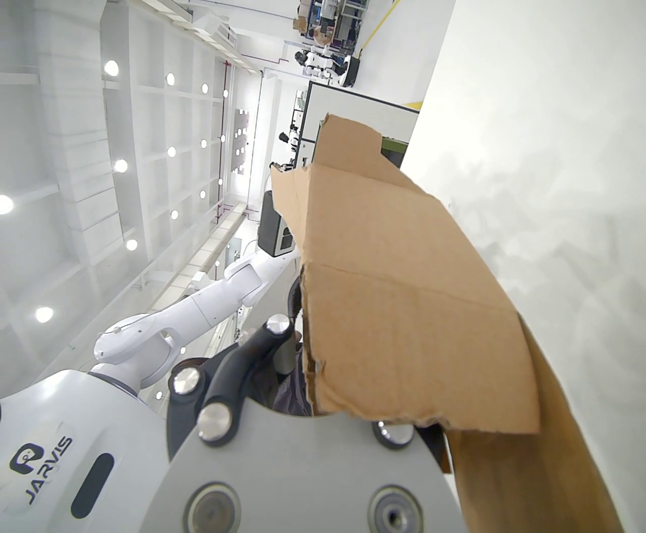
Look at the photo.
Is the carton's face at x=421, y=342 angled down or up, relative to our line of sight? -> Up
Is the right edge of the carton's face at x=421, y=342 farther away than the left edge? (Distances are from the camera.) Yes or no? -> Yes
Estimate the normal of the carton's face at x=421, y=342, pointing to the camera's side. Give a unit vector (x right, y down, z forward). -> (0.18, -0.56, -0.81)
